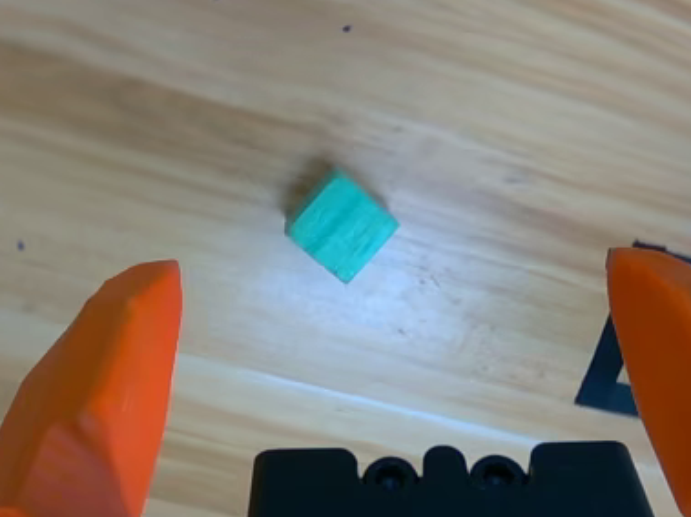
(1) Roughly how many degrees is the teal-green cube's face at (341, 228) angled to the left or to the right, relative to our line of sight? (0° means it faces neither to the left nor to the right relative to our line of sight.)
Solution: To the right by 4°
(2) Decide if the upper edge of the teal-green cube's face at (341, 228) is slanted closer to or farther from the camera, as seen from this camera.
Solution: Closer to the camera
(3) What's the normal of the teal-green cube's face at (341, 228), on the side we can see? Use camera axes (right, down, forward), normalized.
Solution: [0.07, 0.23, -0.97]
